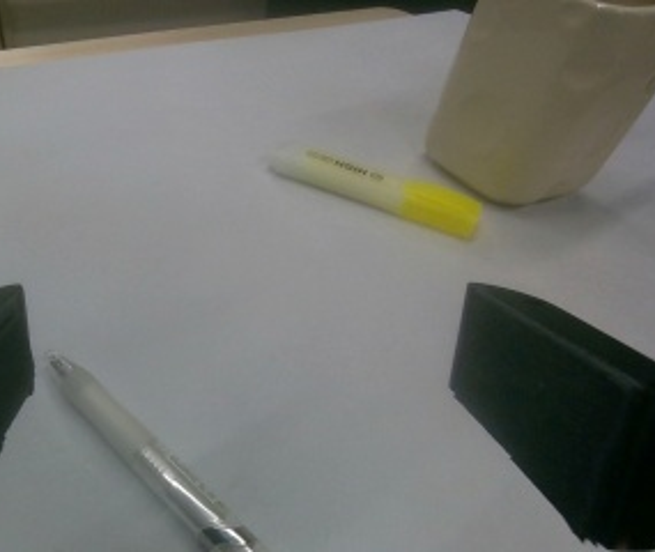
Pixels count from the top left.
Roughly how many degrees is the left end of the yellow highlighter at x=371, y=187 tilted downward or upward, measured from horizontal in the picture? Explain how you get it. Ends: left x=271, y=156; right x=481, y=221
Result: 17° upward.
